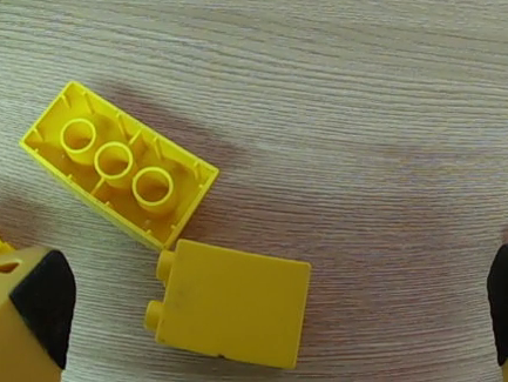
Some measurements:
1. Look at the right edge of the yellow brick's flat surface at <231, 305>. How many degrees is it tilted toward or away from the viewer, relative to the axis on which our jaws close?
Away from the viewer by 5°
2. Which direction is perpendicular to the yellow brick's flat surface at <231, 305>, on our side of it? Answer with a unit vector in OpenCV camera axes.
[0.05, -0.33, -0.94]
